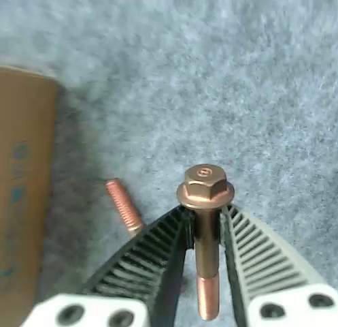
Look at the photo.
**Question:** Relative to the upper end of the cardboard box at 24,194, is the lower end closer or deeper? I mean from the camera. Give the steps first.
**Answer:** Ends: lower 19,325; upper 30,70
Axis, upper to lower (right, down, forward): x=-0.17, y=0.94, z=0.30
Result: deeper

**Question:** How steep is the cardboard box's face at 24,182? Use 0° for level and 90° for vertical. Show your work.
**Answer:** Normal (right, down, forward): x=0.94, y=0.25, z=-0.25
Up: x=-0.30, y=0.21, z=-0.93
Result: 90 deg

